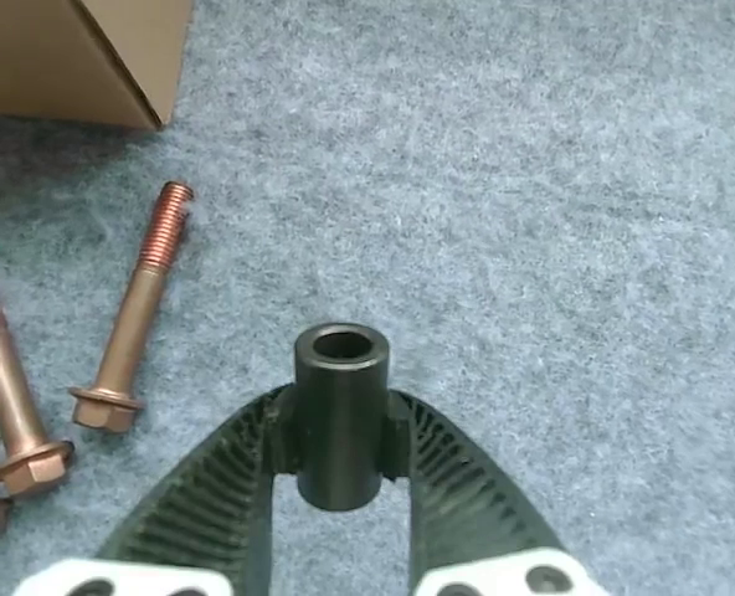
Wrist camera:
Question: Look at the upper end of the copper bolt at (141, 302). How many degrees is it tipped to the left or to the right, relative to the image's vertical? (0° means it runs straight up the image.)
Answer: 19° right.

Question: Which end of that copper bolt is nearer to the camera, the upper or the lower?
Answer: Lower.

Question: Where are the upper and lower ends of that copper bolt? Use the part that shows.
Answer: (181, 184) and (98, 429)

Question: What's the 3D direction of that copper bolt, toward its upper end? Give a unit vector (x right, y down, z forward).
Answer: (0.20, -0.94, 0.27)

